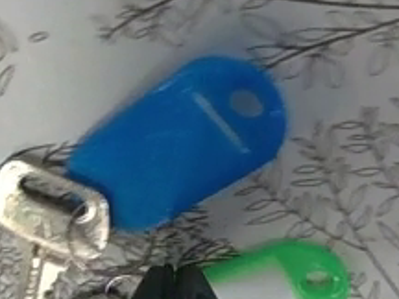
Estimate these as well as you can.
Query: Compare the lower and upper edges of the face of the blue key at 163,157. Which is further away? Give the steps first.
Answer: Normal (right, down, forward): (-0.25, 0.53, -0.81)
Result: lower
